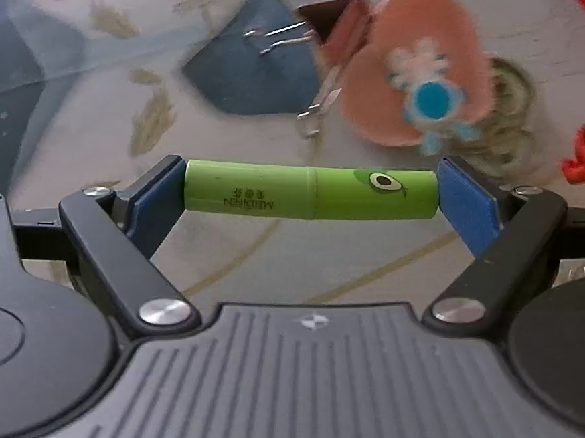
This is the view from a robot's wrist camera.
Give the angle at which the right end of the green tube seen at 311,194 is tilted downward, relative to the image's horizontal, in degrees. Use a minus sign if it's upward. 3
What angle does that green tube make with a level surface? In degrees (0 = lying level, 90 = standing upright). 3°
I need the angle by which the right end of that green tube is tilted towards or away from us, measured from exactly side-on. away by 3°
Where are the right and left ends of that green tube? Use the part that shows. 437,197 and 184,183
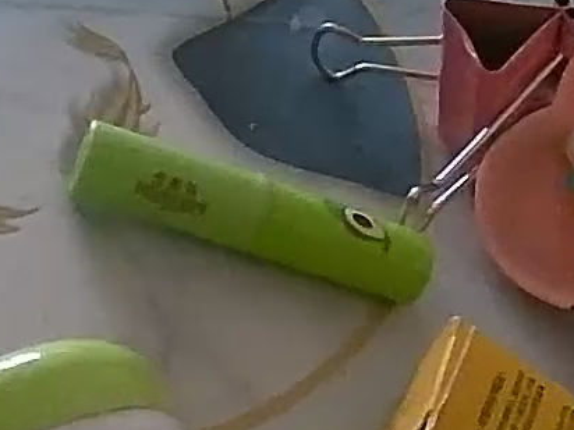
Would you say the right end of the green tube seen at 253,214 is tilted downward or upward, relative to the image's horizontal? down
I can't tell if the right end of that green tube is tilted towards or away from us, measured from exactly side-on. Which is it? away
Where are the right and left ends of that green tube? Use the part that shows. 428,276 and 76,155
